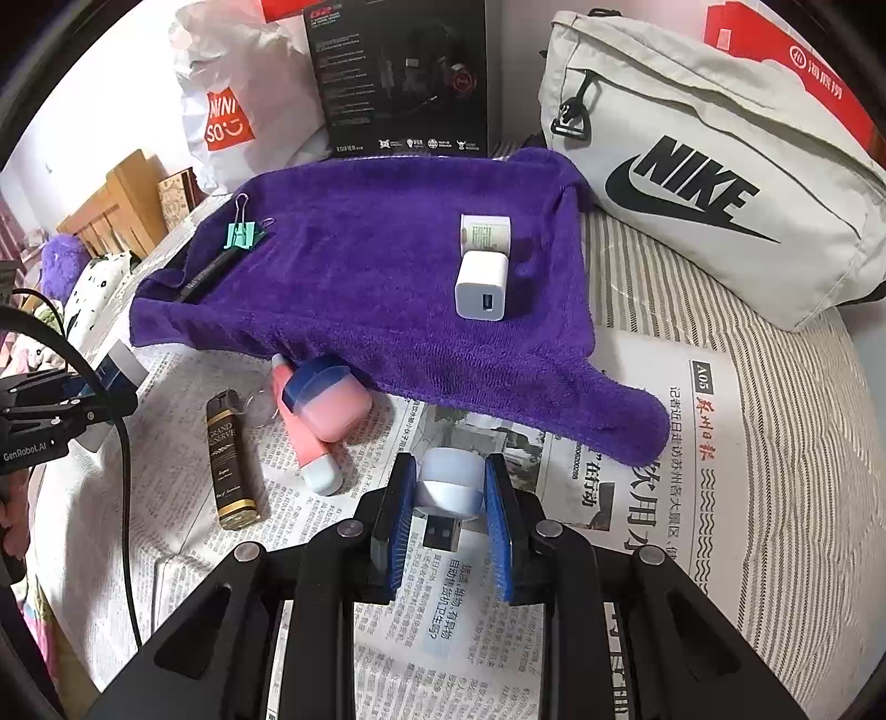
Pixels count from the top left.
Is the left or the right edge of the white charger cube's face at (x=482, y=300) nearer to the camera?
Right
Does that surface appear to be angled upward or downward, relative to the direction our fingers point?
Down
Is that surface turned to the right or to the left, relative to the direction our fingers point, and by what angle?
Left by 16°
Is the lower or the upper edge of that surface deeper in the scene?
Lower
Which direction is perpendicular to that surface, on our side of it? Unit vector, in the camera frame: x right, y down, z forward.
(-0.23, 0.73, -0.65)
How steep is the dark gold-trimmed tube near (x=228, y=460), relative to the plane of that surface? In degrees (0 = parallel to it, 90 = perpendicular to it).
52°
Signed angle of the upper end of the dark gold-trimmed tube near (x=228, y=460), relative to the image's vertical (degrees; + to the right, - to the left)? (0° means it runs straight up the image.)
-7
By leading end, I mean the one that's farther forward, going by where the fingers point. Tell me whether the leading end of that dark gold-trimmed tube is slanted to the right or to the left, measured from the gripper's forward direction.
Left
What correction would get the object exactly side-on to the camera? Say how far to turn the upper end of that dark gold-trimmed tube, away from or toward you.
Turn it toward me by 32°
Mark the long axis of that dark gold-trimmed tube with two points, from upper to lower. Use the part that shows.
(x=223, y=389) and (x=239, y=530)
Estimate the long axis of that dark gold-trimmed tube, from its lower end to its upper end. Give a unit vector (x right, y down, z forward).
(-0.42, -0.70, 0.58)
